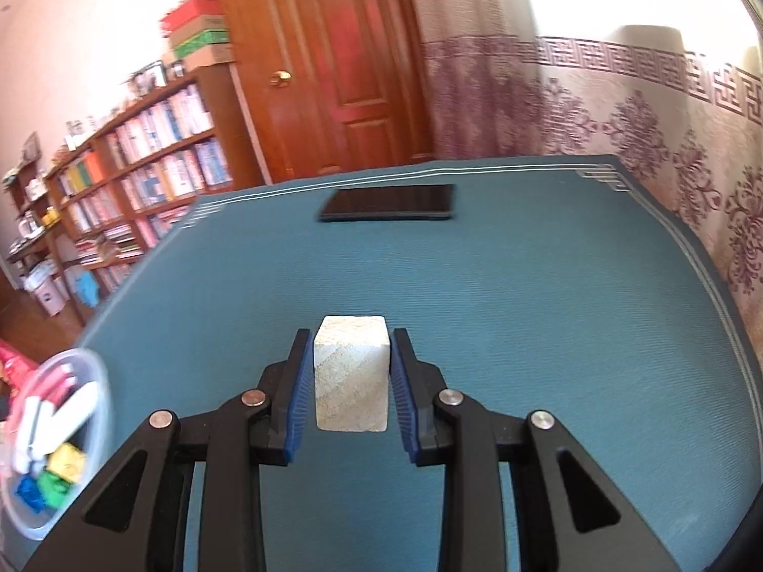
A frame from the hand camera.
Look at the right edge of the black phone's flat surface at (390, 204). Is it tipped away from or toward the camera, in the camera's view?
toward the camera
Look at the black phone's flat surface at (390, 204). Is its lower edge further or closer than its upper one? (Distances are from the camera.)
closer
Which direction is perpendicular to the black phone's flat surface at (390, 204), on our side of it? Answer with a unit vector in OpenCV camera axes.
(-0.17, -0.72, -0.67)
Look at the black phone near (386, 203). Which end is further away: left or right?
the left end
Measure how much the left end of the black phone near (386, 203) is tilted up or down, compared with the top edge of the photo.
down by 2 degrees
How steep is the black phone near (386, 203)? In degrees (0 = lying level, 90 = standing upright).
0 degrees
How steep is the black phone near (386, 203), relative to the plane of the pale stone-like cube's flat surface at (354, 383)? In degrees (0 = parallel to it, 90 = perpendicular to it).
19 degrees
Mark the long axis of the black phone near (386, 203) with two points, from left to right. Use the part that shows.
(317, 207) and (454, 202)
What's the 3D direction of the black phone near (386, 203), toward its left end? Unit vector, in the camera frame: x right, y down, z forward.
(-0.96, -0.05, 0.29)
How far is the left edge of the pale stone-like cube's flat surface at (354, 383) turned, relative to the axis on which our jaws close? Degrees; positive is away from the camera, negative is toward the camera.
4
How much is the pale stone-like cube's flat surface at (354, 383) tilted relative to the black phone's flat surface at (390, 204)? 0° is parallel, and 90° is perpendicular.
59 degrees
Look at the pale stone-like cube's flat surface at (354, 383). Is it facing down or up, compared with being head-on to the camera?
down
